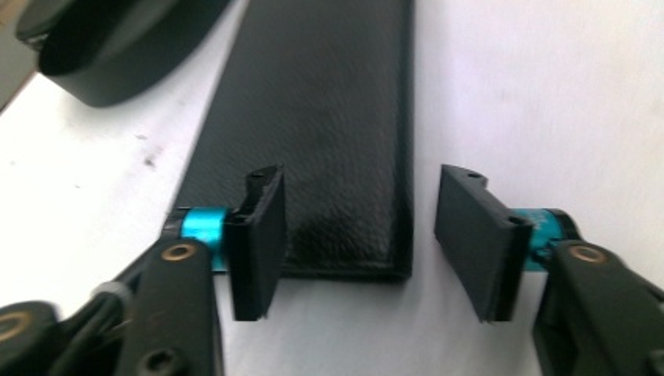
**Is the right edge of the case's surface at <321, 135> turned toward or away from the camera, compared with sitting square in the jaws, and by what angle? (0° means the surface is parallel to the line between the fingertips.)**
20 degrees toward.

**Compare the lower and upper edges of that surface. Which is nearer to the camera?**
Lower.

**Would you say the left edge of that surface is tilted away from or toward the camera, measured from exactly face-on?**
Away.

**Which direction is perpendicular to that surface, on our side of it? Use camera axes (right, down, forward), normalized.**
[-0.34, -0.45, -0.83]

